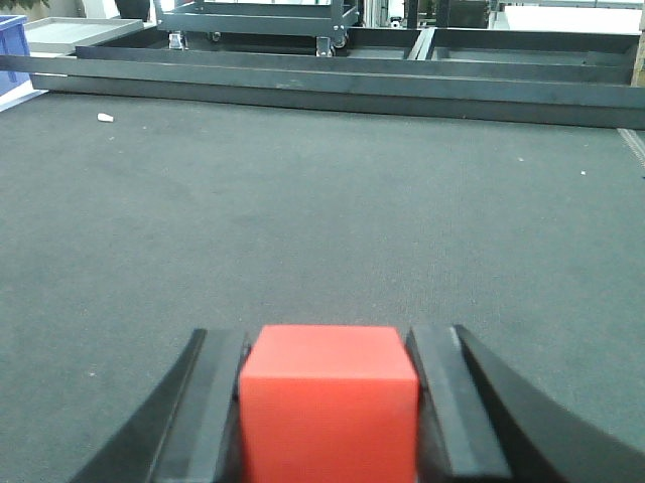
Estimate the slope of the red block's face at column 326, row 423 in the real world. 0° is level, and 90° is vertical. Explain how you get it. Normal (right, down, forward): (-0.02, 0.22, -0.98)
Up: (-0.02, -0.83, -0.56)
Result: 69 degrees
